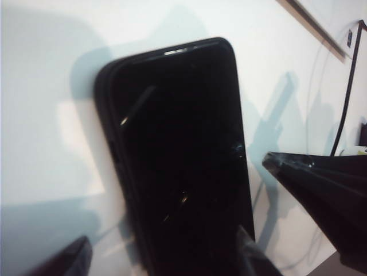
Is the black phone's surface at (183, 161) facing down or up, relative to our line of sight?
down
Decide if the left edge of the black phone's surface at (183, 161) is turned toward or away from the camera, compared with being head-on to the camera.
toward the camera
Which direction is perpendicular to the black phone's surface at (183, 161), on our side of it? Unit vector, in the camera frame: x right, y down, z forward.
[0.71, 0.13, -0.69]
